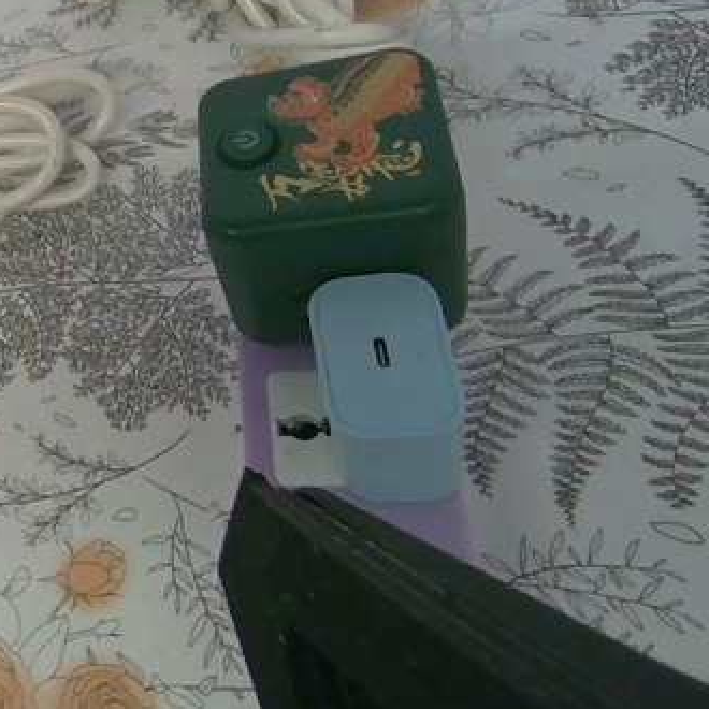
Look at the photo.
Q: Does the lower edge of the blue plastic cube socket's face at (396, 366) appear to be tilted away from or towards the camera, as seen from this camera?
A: Towards
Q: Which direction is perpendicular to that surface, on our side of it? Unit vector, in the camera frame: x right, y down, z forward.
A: x=-0.06, y=-0.41, z=-0.91
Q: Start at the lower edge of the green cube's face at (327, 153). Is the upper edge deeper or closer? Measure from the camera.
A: Deeper
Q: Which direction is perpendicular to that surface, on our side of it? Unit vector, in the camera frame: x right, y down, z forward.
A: x=-0.06, y=-0.46, z=-0.89
